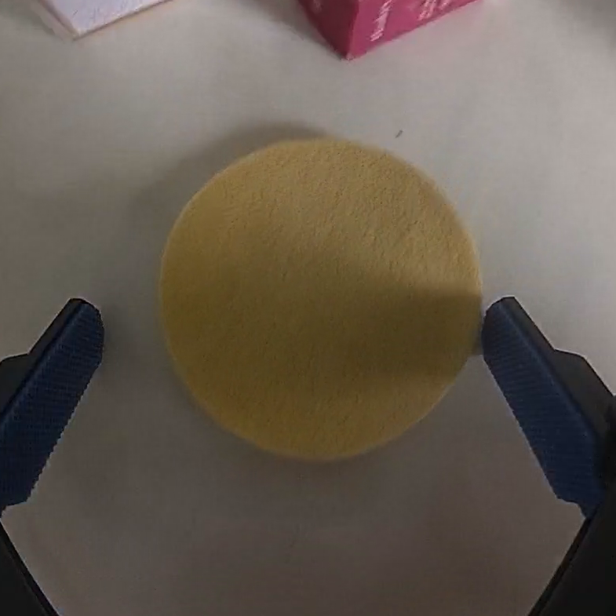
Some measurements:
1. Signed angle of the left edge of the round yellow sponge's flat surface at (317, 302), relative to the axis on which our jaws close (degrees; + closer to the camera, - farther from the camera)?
1
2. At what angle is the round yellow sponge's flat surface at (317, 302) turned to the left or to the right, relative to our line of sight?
right by 4 degrees
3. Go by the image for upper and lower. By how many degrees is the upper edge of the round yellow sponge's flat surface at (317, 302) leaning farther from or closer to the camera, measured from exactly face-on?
farther by 3 degrees
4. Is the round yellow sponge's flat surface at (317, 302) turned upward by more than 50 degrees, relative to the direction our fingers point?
no
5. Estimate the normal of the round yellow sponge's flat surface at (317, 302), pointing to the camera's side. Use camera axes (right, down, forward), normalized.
x=0.05, y=-0.05, z=-1.00
